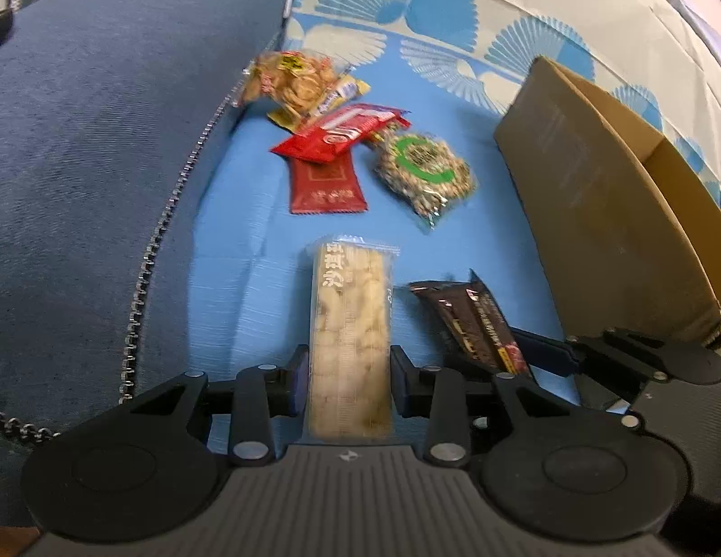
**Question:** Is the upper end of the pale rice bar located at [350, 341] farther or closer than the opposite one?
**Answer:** farther

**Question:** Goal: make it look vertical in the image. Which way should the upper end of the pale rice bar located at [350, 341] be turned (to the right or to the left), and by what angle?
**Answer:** turn it 3 deg left

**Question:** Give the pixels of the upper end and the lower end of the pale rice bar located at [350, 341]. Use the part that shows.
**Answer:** [355, 238] and [345, 443]

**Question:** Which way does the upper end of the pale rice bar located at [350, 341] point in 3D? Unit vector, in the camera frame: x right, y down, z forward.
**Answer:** (0.03, -0.86, 0.52)

